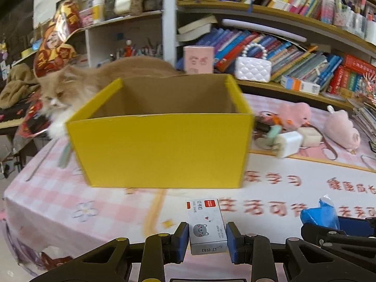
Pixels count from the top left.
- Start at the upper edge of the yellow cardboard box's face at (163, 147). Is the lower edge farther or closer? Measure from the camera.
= farther
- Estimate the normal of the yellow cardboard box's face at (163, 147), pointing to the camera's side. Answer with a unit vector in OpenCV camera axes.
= (-0.05, 0.54, -0.84)
